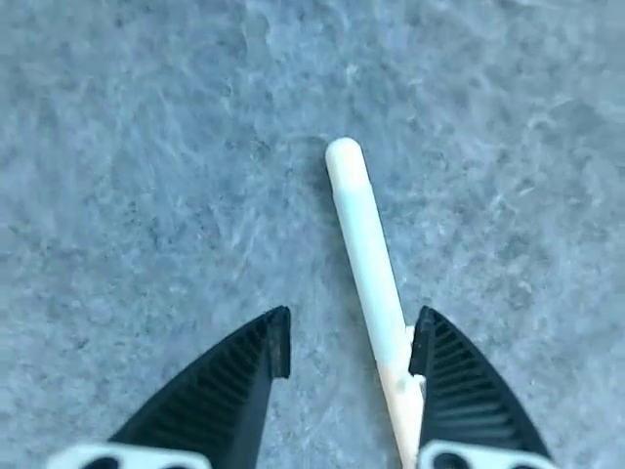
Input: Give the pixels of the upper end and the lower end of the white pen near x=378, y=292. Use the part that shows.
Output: x=340, y=138 and x=421, y=467
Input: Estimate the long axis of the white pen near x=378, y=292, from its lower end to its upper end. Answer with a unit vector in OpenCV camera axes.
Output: (-0.25, -0.95, -0.16)
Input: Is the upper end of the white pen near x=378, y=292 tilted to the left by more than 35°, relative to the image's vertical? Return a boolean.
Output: False
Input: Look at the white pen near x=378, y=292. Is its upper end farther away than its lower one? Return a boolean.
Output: False
